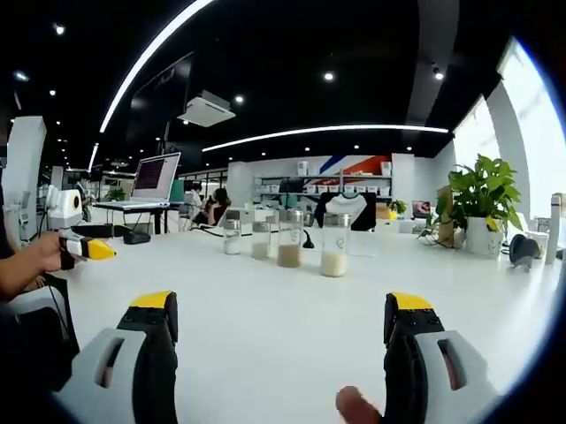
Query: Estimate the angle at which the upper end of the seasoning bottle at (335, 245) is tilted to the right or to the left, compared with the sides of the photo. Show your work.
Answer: Ends: upper (337, 213); lower (333, 276)
Result: right by 4 degrees
